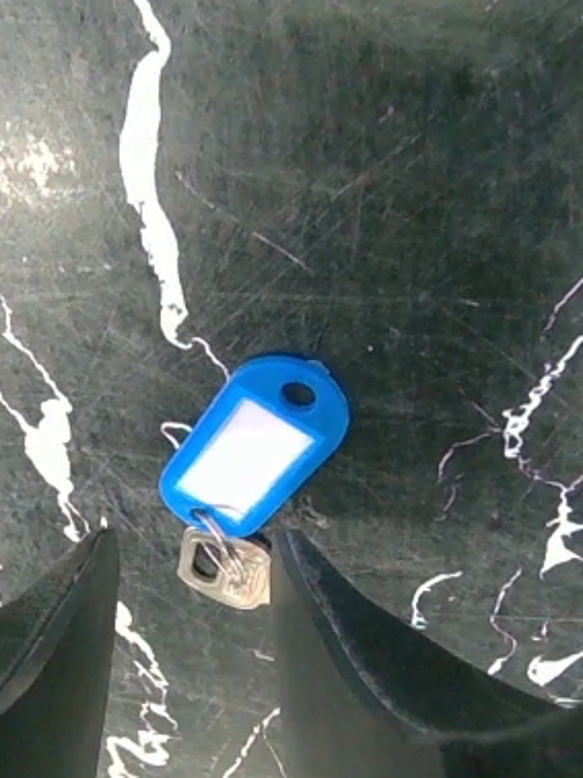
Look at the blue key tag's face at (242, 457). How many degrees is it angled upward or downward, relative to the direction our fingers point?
up by 7°

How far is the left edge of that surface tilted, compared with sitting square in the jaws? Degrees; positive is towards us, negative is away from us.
-20

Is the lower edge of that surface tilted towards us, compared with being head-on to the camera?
nope

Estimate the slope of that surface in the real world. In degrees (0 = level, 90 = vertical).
2°

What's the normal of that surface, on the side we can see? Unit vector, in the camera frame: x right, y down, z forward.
x=-0.26, y=0.59, z=-0.76

